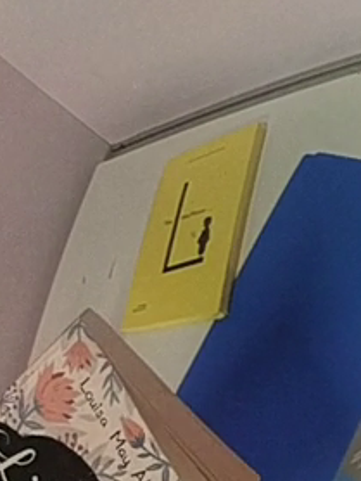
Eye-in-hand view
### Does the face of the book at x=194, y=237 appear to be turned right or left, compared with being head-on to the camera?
left

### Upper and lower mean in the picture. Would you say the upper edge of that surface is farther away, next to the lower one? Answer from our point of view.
yes

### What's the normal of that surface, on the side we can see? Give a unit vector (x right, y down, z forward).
[-0.71, -0.45, -0.54]

